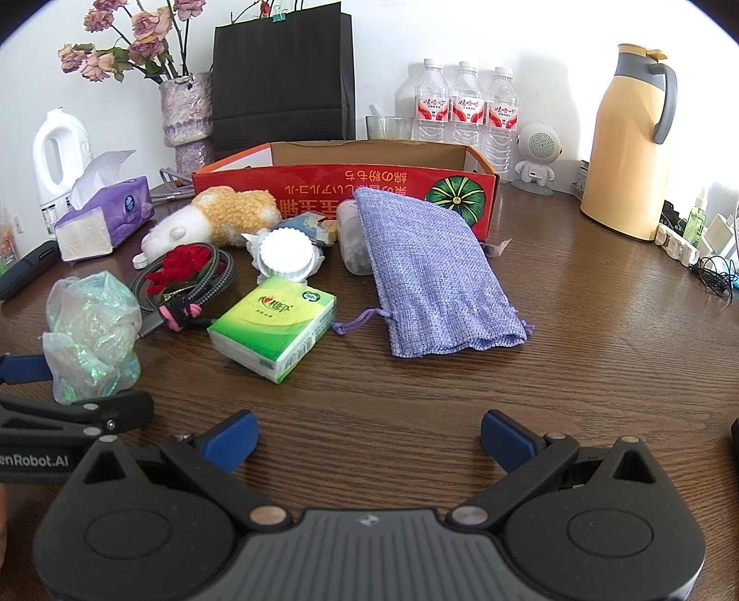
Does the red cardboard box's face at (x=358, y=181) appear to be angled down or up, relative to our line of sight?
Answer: Down.
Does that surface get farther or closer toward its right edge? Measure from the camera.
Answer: Closer.
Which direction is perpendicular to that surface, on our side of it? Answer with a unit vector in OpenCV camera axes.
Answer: (-0.14, 0.57, -0.81)
